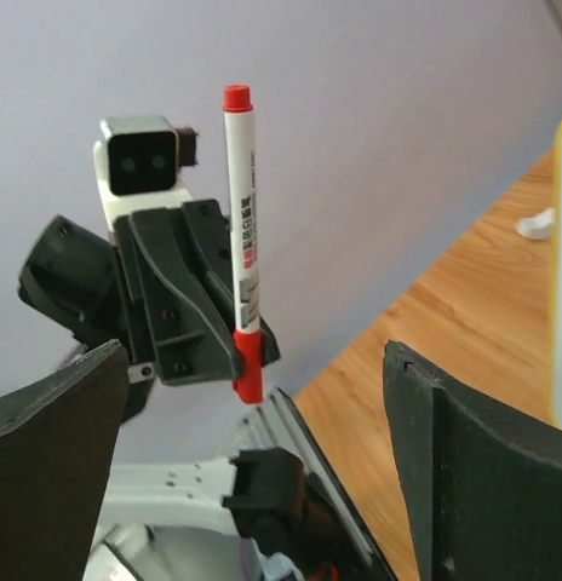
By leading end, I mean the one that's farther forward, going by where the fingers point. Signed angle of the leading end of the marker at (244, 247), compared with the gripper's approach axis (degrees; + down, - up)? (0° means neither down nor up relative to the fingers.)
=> -71
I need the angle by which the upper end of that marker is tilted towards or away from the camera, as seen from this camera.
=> 29° towards
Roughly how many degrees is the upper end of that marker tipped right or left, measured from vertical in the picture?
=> 3° left
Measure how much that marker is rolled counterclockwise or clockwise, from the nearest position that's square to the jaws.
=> 1° counterclockwise
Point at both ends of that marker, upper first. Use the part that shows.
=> (237, 85) and (252, 403)
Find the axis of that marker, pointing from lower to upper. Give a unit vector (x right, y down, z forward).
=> (-0.01, -0.85, -0.52)
